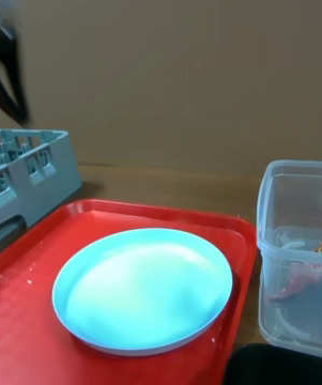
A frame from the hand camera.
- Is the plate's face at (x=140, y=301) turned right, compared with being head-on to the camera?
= no
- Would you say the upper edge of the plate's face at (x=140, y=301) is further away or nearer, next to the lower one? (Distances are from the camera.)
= further away
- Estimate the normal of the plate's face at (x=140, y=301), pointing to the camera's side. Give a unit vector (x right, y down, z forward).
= [-0.08, -0.89, -0.44]
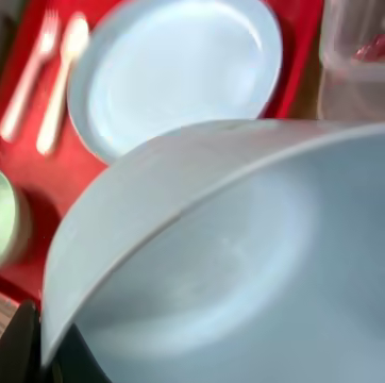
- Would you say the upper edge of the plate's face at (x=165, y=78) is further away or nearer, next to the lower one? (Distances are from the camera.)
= further away
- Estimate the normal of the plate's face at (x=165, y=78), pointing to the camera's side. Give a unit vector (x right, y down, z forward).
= [-0.18, -0.19, -0.97]
